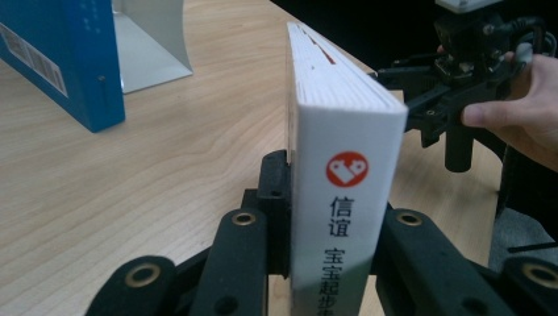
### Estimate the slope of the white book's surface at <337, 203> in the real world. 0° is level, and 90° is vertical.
72°.

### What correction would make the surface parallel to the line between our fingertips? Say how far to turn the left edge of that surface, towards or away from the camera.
Turn it towards the camera by 1°.

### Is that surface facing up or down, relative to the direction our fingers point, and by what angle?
Down by 10°.

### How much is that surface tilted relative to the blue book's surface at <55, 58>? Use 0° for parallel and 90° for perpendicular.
31°.

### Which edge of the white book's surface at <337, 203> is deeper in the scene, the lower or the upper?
The lower edge.

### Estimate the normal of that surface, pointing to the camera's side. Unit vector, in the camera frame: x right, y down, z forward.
[-0.03, 0.46, -0.89]

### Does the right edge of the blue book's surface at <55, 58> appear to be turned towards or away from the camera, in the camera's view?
Towards the camera.

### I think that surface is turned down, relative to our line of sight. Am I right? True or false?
True.

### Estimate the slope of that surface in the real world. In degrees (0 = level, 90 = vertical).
88°.

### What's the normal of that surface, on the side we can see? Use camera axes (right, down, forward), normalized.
[-0.52, 0.53, -0.67]

